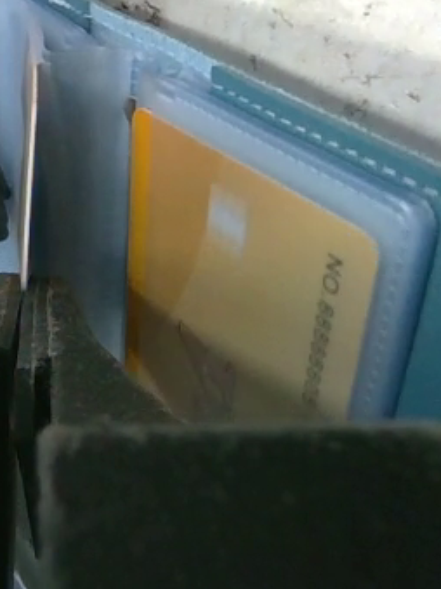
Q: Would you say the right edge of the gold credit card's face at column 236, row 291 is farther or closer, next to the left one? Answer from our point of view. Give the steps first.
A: Normal (right, down, forward): x=-0.74, y=0.20, z=-0.64
Result: Closer
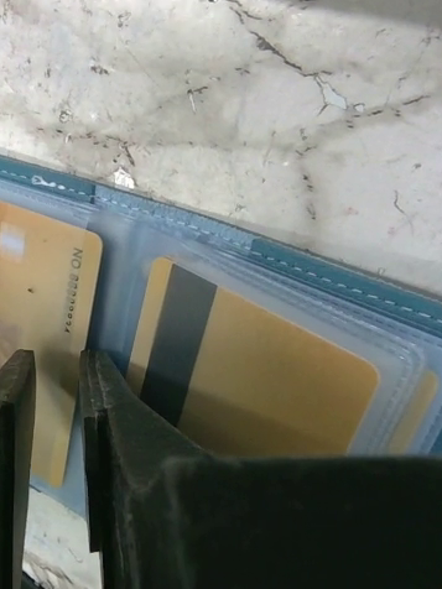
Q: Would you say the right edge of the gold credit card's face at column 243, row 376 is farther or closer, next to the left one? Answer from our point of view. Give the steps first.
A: Normal (right, down, forward): x=-0.31, y=0.23, z=-0.92
Result: Closer
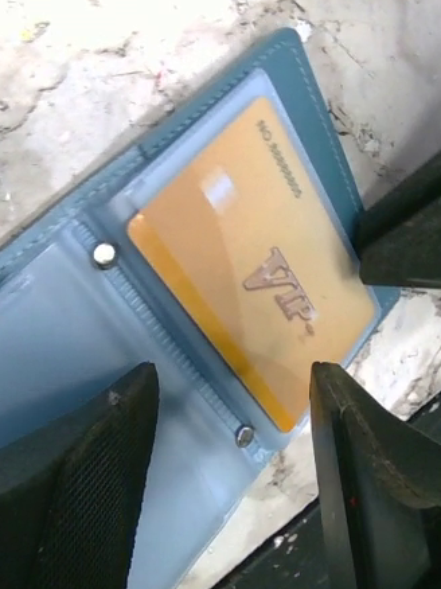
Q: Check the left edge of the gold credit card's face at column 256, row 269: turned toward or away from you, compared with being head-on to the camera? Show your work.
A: Normal (right, down, forward): x=0.54, y=0.16, z=-0.82
Result: Toward
